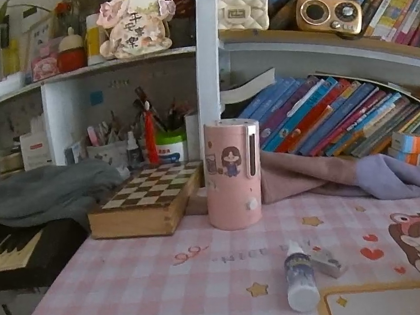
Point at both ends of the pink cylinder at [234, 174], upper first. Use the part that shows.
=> [229, 119] and [239, 229]
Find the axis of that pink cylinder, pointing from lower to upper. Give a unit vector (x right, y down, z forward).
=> (-0.12, -0.96, -0.24)
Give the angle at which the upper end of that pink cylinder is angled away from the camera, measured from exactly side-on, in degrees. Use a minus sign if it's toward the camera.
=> -17
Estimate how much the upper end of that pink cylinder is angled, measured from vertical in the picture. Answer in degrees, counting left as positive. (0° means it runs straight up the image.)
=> 5
